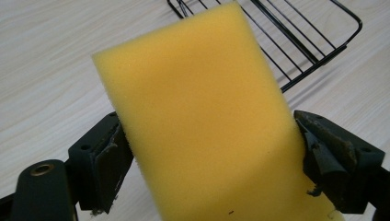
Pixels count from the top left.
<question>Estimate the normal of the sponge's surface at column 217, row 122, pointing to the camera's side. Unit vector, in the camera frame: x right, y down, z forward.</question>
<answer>[0.10, -0.06, -0.99]</answer>
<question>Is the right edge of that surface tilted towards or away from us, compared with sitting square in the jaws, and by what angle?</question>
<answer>6 degrees away</answer>
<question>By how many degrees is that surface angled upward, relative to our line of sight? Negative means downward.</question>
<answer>0</answer>
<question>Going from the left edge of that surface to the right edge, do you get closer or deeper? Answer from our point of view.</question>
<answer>deeper</answer>
